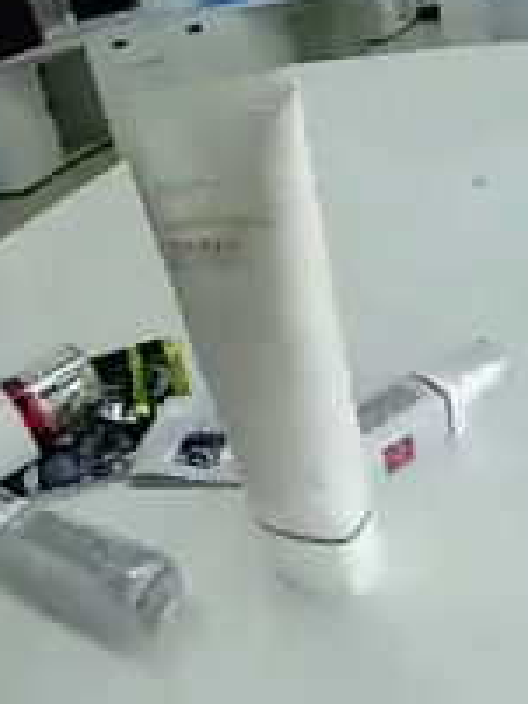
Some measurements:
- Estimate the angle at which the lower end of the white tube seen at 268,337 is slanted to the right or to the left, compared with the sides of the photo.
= 16 degrees right
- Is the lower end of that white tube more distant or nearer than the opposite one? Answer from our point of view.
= more distant
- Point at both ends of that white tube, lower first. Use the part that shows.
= 339,596 and 195,78
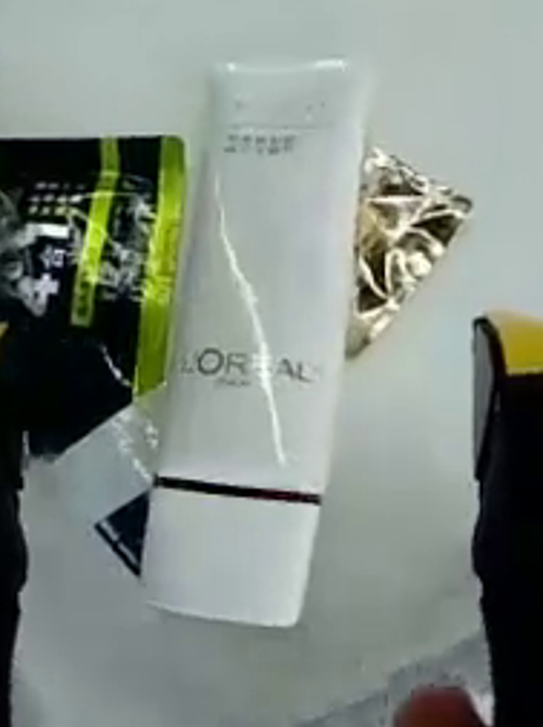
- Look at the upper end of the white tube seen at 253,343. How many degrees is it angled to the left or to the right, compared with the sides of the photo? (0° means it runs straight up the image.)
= 6 degrees right
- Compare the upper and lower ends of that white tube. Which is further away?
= upper
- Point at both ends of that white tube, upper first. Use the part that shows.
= 279,58 and 223,621
